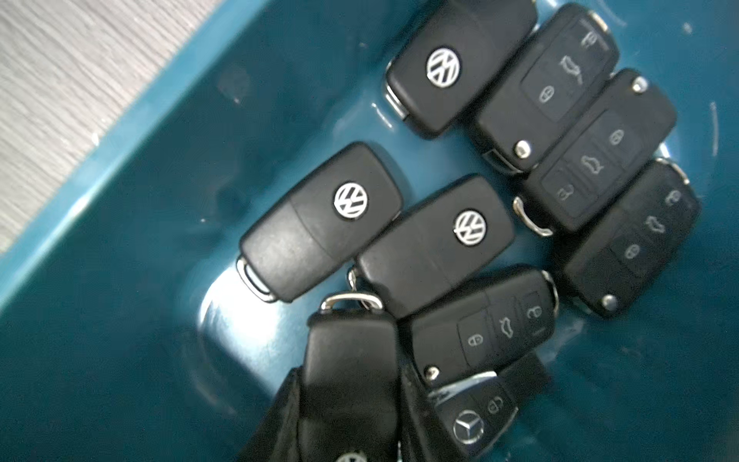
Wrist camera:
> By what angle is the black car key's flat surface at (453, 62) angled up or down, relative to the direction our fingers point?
Up by 20°.
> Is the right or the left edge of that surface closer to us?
Left.
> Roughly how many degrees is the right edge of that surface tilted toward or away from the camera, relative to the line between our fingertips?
Away by 3°.
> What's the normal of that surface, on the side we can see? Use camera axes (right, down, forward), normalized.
x=0.09, y=0.12, z=-0.99
